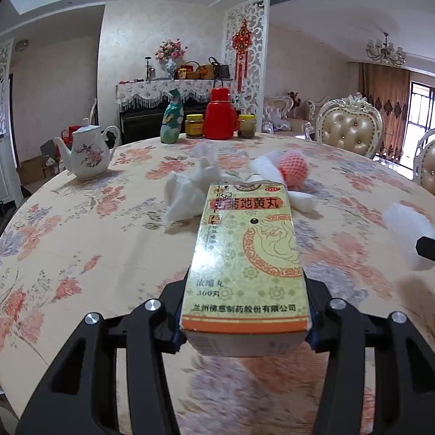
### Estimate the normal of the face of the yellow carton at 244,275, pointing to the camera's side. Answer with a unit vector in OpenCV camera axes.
x=-0.12, y=-0.76, z=-0.63

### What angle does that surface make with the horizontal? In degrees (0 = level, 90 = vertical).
11°.

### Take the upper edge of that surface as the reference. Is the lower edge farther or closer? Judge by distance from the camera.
Closer.

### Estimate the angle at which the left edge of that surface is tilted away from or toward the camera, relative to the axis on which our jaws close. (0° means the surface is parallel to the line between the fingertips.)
Away by 3°.

